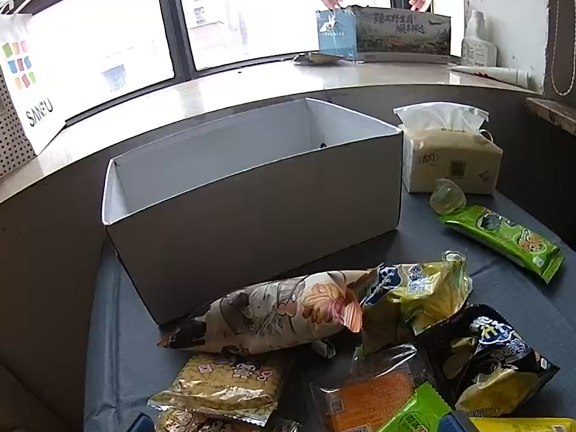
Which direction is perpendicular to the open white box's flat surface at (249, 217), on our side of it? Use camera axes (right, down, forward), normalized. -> [0.42, 0.42, -0.80]
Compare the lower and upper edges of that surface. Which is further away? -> Lower
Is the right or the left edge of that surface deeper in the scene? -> Right
